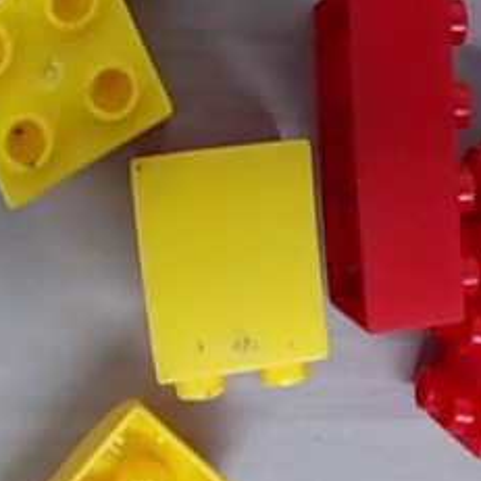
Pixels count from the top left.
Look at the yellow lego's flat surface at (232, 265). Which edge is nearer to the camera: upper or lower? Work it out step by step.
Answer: Normal (right, down, forward): (0.09, 0.12, -0.99)
Result: Upper
